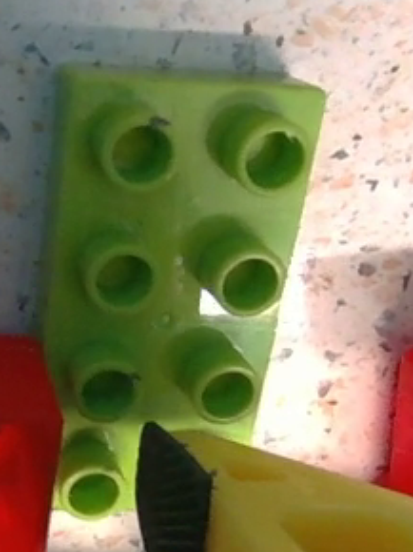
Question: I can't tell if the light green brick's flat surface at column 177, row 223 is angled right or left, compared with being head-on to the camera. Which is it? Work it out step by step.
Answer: Normal (right, down, forward): [0.29, 0.43, -0.85]
Result: Right.

